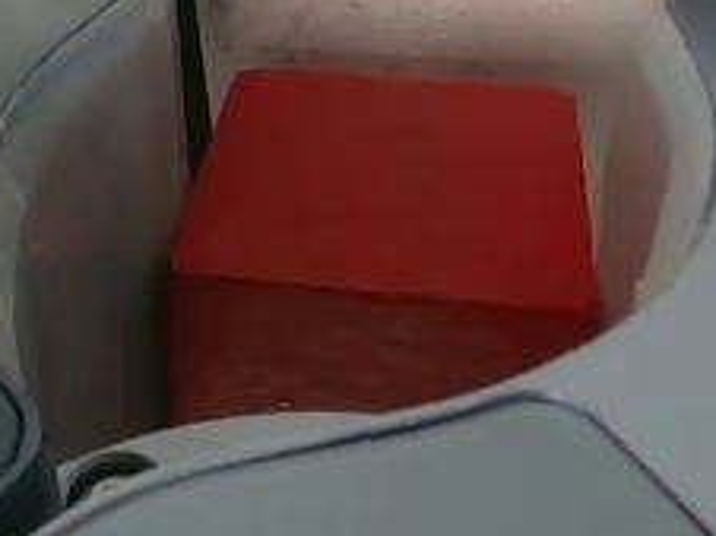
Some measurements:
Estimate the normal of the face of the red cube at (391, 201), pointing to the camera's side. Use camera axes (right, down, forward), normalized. [0.00, -0.72, -0.70]
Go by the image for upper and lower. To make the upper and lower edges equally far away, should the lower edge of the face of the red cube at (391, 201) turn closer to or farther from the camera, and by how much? Turn it 49° farther from the camera
